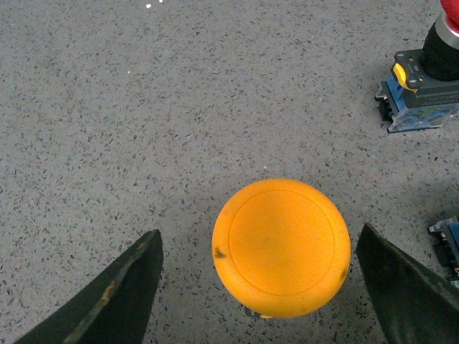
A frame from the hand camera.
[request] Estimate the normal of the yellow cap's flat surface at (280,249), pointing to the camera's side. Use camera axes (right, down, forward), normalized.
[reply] x=-0.08, y=-0.43, z=-0.90
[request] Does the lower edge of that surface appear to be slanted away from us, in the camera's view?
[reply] nope
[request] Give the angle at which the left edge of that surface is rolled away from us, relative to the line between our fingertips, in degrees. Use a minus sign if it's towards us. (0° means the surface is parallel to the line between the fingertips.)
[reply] 6
